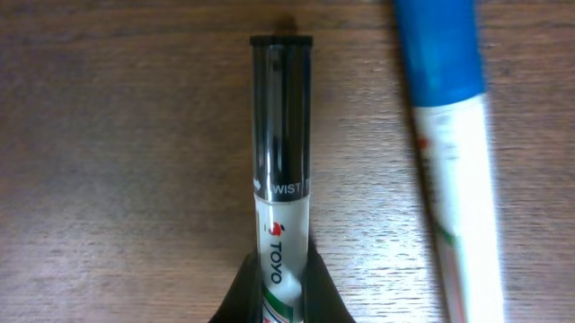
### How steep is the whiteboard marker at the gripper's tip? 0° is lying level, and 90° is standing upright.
7 degrees

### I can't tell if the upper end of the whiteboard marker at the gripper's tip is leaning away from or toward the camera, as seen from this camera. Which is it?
toward the camera

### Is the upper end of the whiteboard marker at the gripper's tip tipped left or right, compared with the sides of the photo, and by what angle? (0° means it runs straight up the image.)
1 degree left

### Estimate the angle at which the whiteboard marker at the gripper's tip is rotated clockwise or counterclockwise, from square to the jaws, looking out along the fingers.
1 degree counterclockwise

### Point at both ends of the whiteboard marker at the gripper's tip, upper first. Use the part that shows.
[278, 35] and [282, 322]

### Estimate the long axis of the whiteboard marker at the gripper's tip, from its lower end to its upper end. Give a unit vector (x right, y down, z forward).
[-0.01, -0.97, -0.24]

